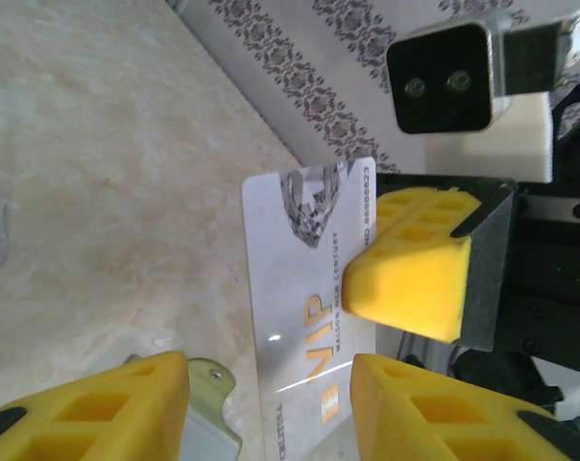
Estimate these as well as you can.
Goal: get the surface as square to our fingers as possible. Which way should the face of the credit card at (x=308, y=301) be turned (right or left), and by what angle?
Turn it 41 degrees left
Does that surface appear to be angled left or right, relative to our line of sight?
Right
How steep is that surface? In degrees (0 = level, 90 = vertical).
41 degrees
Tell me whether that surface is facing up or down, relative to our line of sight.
Down
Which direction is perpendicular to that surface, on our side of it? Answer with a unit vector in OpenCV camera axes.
(0.68, 0.11, -0.73)
